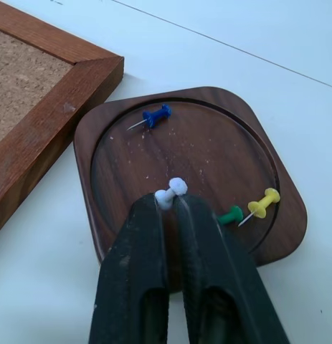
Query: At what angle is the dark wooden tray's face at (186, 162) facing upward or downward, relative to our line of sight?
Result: upward by 31 degrees
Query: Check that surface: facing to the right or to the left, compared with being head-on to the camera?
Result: to the right
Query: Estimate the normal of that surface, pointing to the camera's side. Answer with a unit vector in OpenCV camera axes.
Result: x=0.18, y=-0.48, z=-0.86
